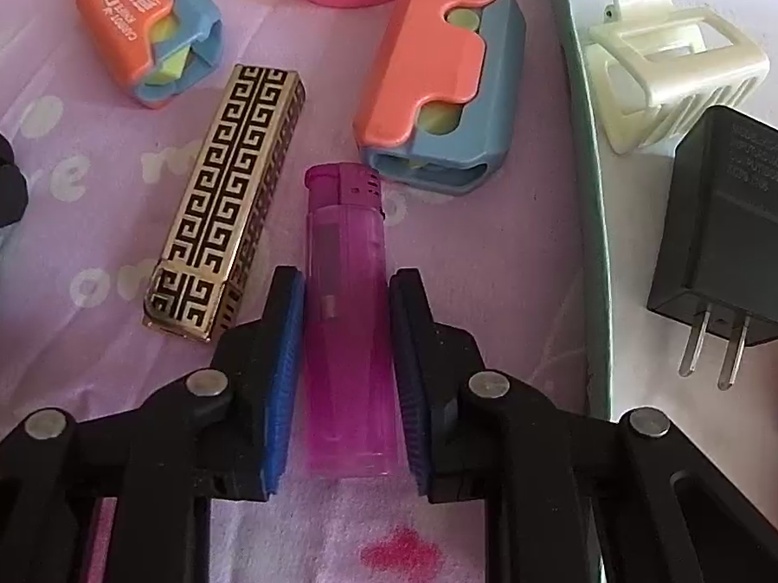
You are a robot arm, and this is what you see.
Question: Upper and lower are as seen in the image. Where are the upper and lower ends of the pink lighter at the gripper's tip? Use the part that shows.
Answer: <344, 162> and <349, 477>

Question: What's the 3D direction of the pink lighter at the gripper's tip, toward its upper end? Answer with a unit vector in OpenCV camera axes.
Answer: [-0.06, -0.94, 0.35]

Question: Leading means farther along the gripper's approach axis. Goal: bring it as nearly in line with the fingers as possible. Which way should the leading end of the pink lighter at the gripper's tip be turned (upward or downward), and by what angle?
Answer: Turn it 39° downward.

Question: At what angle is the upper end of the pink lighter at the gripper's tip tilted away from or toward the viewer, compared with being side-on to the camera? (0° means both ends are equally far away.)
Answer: 19° away from the viewer.

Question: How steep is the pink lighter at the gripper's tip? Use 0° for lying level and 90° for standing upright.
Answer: 5°.

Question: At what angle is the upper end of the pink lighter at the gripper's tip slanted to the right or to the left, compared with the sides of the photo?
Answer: 1° to the left.

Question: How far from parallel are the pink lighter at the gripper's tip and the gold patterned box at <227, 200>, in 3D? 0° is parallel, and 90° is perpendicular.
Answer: 17°.

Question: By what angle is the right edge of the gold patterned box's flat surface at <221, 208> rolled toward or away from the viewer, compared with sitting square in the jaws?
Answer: 5° toward the viewer.

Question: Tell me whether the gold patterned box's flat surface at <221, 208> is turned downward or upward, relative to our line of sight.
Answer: Upward.

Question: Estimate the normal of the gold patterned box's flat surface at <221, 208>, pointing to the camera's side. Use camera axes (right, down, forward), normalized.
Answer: [-0.01, -0.24, -0.97]

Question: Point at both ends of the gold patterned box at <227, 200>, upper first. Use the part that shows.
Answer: <276, 64> and <182, 337>

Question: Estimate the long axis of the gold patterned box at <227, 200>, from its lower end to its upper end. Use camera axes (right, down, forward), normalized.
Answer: [0.20, -0.95, 0.22]

